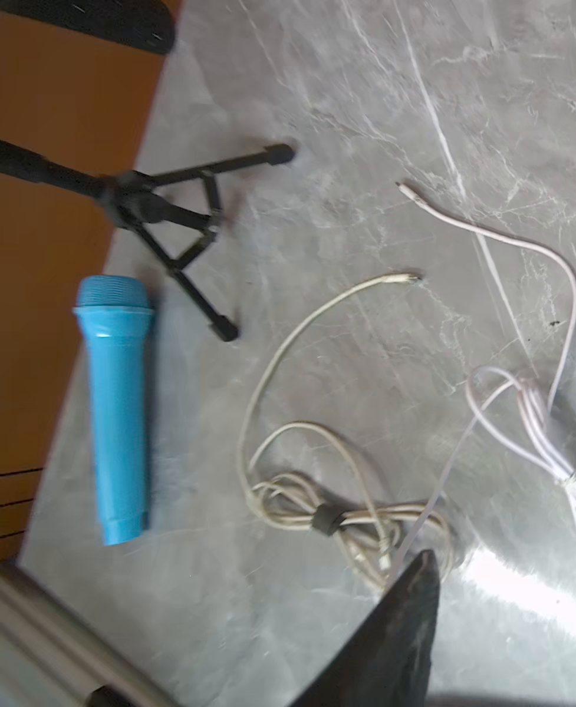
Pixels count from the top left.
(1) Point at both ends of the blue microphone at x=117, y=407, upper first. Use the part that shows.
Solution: x=110, y=275 and x=125, y=542
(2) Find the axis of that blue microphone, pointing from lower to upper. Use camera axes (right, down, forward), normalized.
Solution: x=-0.06, y=-1.00, z=0.03
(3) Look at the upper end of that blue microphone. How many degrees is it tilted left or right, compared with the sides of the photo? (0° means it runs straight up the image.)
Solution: Left by 3 degrees.
